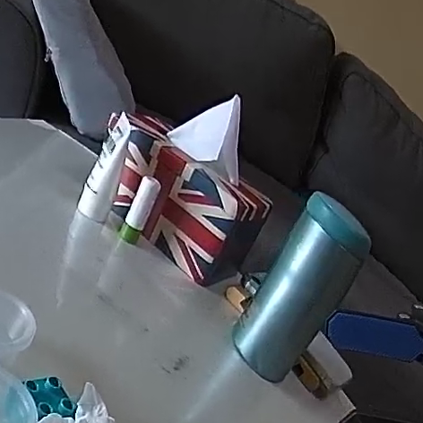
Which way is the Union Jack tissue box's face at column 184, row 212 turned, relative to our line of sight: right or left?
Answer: left
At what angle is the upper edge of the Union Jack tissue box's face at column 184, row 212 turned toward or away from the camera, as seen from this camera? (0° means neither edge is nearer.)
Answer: toward by 6 degrees
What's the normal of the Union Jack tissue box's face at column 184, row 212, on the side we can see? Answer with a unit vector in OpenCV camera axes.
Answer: [-0.39, 0.09, -0.92]
